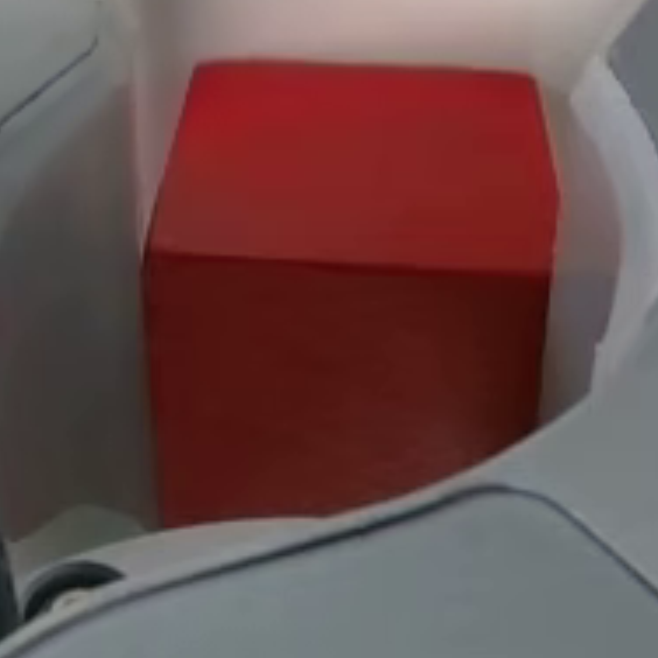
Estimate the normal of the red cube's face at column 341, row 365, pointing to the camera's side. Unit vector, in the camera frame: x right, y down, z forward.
x=-0.09, y=0.53, z=-0.84
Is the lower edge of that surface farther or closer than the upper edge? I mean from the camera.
farther
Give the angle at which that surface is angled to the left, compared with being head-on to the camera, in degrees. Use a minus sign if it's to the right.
6
